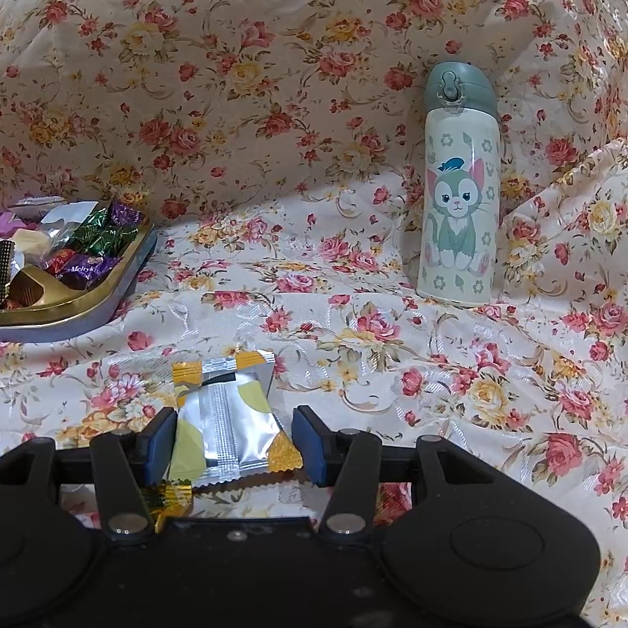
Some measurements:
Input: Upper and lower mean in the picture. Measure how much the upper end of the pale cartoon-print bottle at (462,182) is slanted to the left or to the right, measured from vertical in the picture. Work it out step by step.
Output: Ends: upper (457,62); lower (450,302)
Result: 2° right
